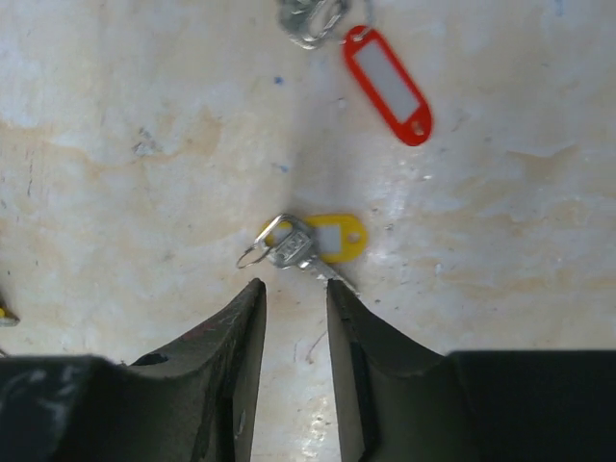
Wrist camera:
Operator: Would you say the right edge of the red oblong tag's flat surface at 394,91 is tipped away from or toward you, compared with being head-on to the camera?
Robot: away
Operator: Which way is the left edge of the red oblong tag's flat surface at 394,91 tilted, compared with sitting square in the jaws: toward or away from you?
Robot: toward
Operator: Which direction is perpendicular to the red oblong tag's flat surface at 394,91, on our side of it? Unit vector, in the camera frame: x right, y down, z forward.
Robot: [0.42, -0.07, -0.90]
